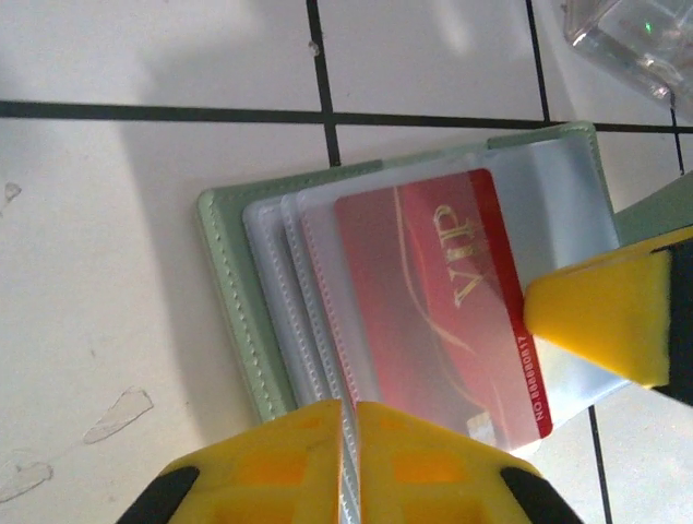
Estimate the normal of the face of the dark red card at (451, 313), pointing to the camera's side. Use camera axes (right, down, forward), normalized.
(0.41, -0.07, -0.91)

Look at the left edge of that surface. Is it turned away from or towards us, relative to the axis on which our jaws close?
Towards

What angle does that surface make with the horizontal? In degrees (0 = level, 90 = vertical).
4°

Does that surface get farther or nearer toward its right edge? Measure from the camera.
Farther

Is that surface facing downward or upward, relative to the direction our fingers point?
Up

